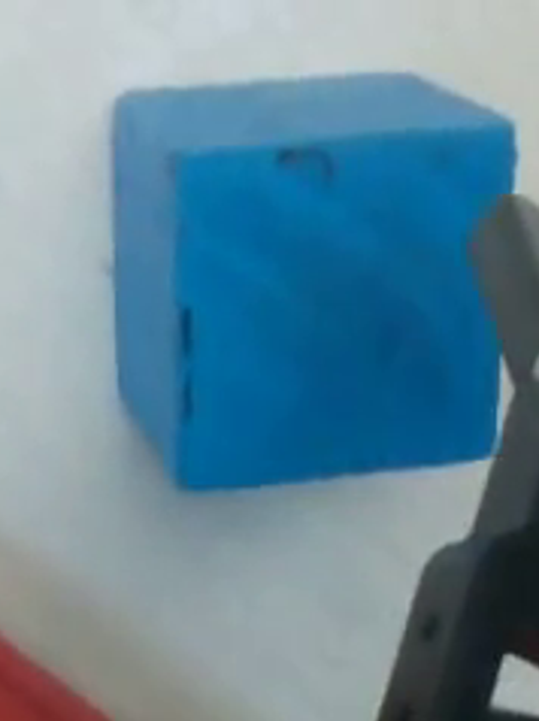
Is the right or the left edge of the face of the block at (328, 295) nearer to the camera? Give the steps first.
Normal (right, down, forward): x=0.20, y=0.29, z=-0.94
Result: Left
